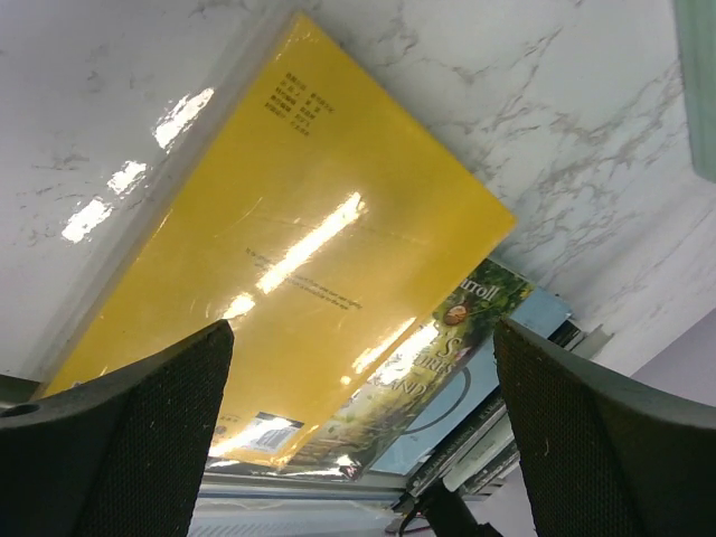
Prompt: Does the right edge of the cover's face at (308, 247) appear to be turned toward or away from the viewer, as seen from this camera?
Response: away

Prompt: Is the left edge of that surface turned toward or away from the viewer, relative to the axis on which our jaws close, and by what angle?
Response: toward by 20°

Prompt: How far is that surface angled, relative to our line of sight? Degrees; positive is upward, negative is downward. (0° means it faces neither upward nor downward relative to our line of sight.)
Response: -31

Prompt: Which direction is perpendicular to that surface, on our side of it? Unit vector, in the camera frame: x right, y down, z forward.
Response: (0.33, 0.54, -0.77)

